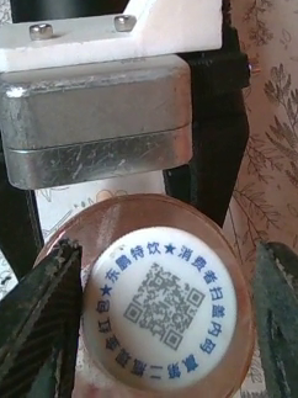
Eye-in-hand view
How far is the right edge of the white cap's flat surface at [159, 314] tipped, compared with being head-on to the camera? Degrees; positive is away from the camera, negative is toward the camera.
0
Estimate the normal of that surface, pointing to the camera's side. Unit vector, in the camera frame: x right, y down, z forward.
(-0.02, 0.06, -1.00)
